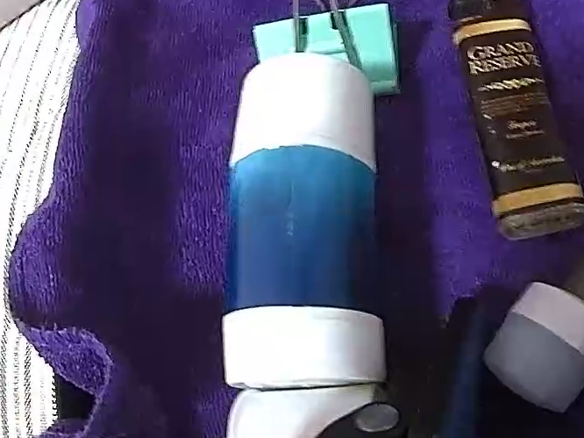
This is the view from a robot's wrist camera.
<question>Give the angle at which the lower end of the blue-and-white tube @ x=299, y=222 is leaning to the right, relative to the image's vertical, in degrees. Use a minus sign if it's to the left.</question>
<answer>-2</answer>
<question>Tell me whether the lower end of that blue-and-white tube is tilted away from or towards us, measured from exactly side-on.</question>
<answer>Towards</answer>
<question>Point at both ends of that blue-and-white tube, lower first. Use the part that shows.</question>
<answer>x=300, y=390 and x=314, y=54</answer>
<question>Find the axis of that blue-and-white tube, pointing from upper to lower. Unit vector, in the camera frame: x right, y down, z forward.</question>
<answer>(-0.06, 0.93, -0.35)</answer>
